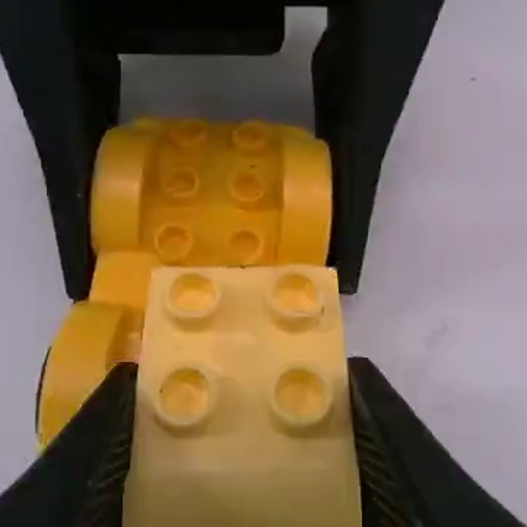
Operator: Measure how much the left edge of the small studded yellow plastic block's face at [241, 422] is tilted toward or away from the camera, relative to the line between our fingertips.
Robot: 2 degrees toward
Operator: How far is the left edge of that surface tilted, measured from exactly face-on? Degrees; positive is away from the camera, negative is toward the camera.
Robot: -1
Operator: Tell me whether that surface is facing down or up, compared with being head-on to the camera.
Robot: up
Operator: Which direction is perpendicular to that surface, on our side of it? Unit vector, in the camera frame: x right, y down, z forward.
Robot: x=0.05, y=-0.49, z=-0.87
